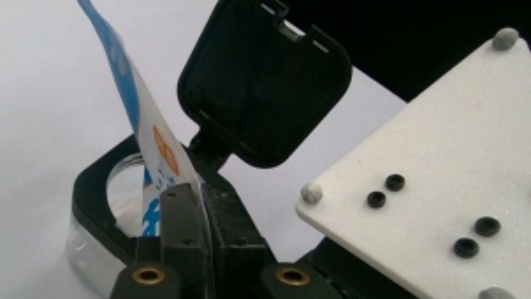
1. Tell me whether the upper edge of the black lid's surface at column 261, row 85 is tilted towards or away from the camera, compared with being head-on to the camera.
towards
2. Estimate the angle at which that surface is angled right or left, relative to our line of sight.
20° left
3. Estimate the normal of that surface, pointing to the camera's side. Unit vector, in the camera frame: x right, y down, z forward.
(-0.33, 0.37, -0.87)
